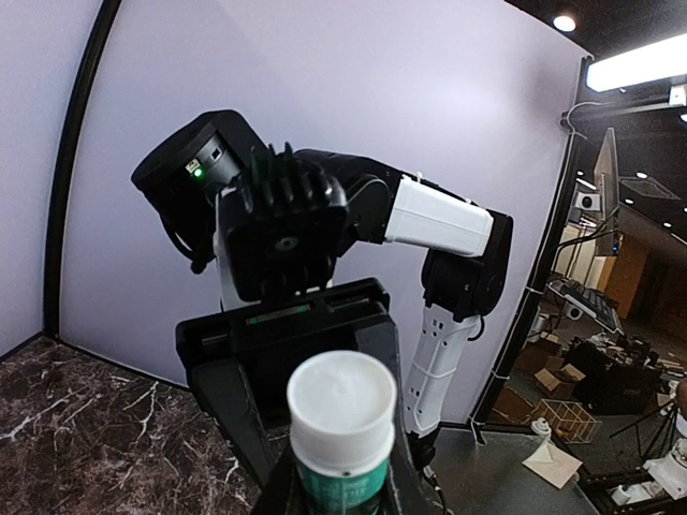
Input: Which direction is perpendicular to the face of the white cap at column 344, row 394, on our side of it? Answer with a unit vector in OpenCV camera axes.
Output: (0.00, -0.76, -0.65)
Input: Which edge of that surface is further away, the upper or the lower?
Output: The upper edge
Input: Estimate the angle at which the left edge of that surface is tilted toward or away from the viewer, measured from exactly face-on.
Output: 0 deg
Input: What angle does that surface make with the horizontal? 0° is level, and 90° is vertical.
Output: 34 deg
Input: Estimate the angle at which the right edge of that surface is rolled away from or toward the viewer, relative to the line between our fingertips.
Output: Away from the viewer by 1 deg
